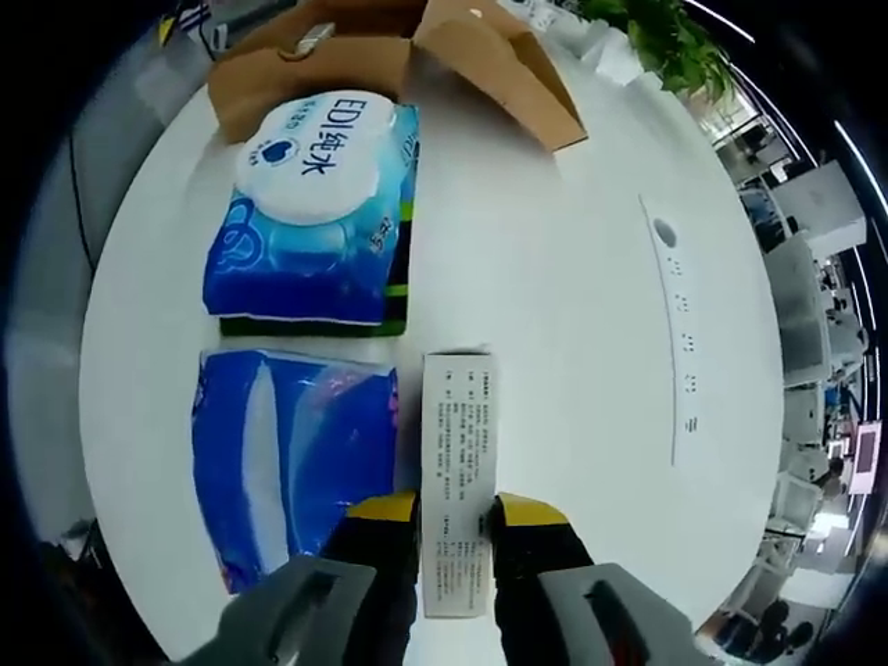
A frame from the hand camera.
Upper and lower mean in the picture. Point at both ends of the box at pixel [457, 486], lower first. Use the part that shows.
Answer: [457, 617] and [458, 353]
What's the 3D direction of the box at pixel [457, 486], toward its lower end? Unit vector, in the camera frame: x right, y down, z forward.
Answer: (-0.03, 0.88, -0.48)
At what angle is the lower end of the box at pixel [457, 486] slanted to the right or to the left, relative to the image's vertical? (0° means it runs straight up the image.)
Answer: 0 degrees
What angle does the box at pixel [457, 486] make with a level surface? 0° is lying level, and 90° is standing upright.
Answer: 16 degrees
